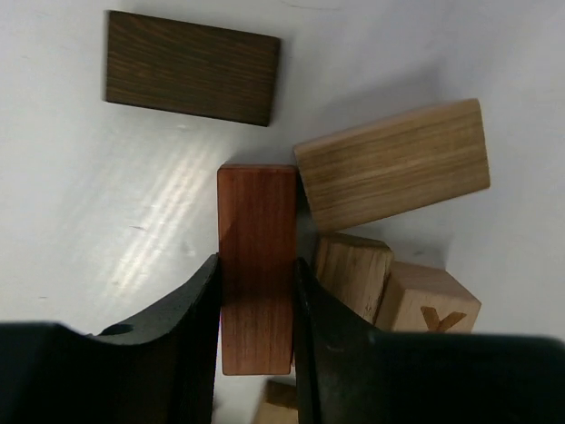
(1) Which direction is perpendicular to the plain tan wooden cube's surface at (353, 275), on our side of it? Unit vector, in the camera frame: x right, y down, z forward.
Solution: (0.01, 0.21, -0.98)
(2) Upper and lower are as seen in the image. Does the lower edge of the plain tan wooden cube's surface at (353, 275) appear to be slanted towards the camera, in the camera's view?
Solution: No
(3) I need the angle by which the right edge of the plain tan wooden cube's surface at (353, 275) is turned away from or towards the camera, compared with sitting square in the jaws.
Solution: 0°
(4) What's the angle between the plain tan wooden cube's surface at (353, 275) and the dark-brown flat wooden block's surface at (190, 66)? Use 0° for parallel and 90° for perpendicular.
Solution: 2°
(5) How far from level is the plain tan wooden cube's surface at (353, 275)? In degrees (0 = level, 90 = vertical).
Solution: 2°
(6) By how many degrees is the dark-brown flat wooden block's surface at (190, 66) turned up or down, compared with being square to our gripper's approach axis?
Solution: 35° up
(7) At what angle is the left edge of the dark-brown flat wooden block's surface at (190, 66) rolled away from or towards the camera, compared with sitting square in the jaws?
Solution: 0°
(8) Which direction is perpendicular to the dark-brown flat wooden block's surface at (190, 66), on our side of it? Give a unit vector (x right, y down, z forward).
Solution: (0.02, 0.24, -0.97)
